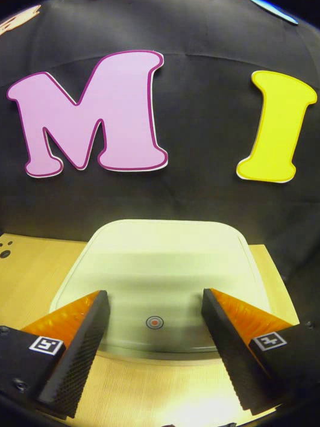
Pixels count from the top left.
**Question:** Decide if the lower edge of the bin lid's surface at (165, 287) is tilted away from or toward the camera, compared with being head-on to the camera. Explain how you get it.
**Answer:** Normal (right, down, forward): x=-0.01, y=-0.83, z=-0.55
Result: Toward.

